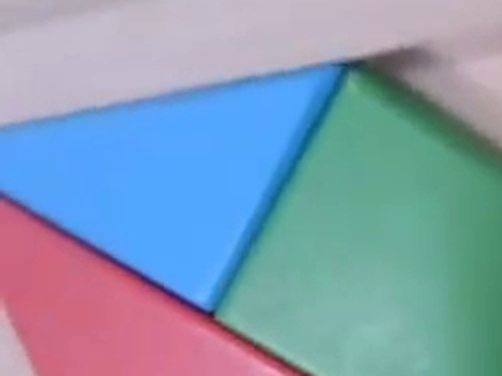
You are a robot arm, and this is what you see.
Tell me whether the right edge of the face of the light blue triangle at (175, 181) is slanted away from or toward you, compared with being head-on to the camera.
Toward me.
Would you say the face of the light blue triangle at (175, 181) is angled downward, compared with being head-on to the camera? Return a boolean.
True
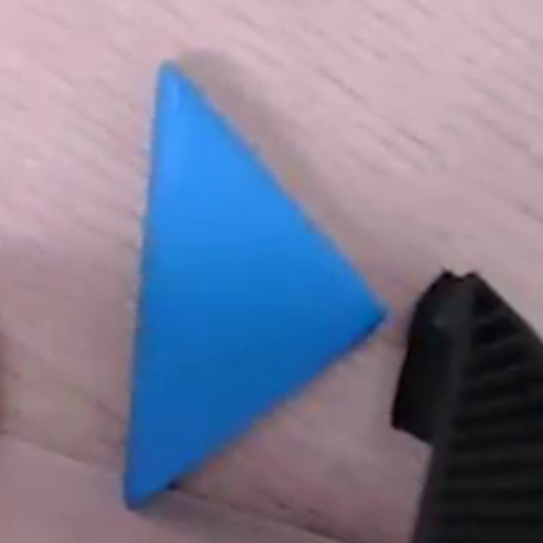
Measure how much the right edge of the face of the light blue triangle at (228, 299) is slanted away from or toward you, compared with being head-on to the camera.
4° away from me.
